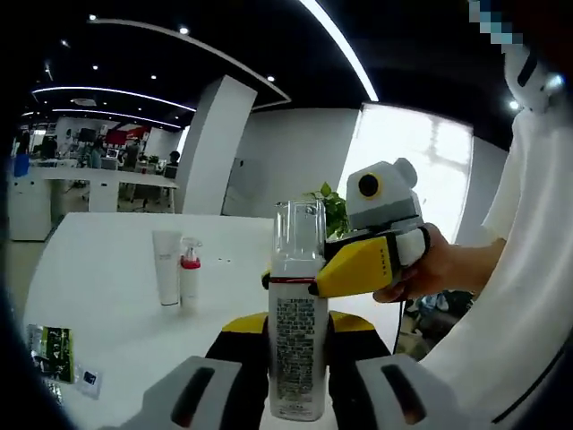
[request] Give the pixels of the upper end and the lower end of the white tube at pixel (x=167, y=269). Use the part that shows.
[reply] (x=167, y=231) and (x=170, y=307)
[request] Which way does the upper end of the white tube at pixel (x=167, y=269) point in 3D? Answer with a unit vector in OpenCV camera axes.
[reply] (0.22, -0.97, -0.14)
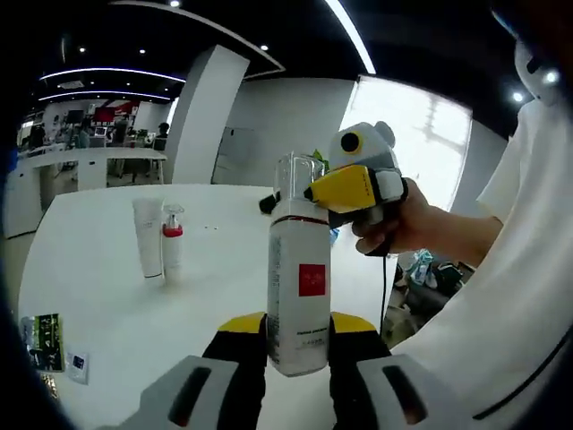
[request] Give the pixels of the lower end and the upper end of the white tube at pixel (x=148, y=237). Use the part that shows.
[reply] (x=154, y=277) and (x=147, y=198)
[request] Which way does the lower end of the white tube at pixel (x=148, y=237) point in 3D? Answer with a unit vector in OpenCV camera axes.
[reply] (-0.23, 0.93, 0.28)
